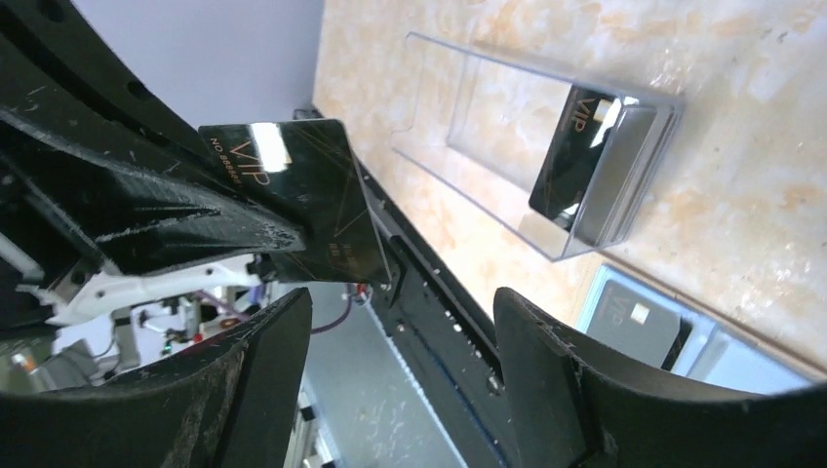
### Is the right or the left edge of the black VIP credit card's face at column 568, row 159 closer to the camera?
The right edge

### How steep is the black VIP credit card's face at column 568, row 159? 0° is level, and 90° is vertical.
6 deg

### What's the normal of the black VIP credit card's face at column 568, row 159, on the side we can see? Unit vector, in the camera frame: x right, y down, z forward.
(-0.89, 0.09, -0.45)

